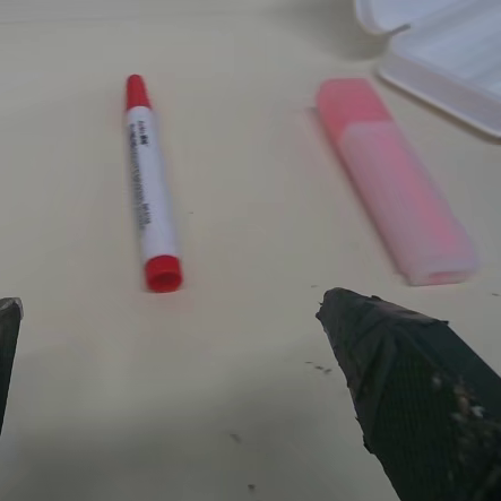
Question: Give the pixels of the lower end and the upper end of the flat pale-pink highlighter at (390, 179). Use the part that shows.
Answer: (453, 285) and (329, 78)

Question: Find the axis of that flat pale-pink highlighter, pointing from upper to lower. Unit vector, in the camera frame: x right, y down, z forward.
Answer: x=0.28, y=0.82, z=-0.50

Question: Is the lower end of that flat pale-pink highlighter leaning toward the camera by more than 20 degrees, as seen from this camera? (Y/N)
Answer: Y

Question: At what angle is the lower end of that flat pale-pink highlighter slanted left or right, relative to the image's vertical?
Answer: 31 degrees right

